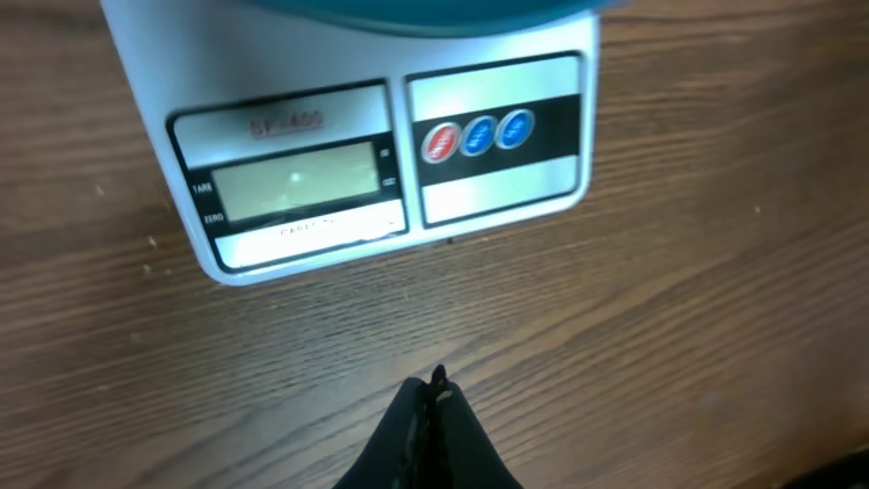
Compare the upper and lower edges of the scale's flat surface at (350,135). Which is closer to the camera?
upper
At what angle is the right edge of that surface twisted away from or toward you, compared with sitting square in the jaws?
17° away
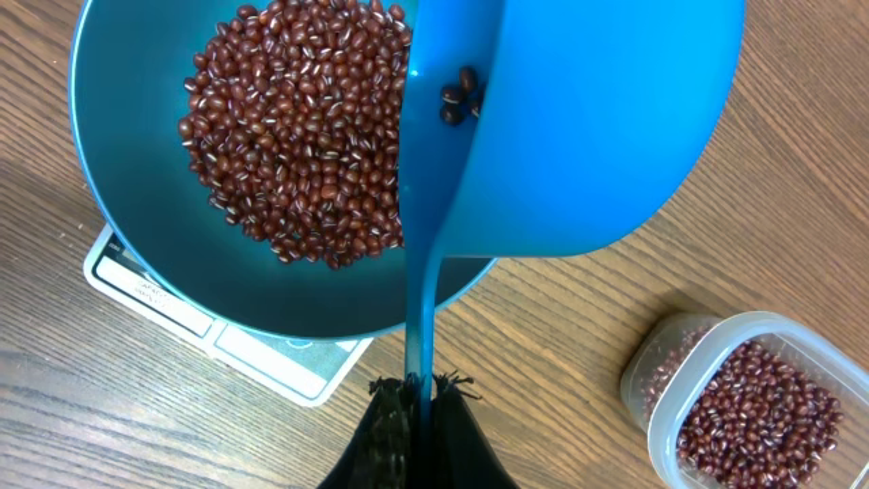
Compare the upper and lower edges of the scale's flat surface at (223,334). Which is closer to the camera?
upper
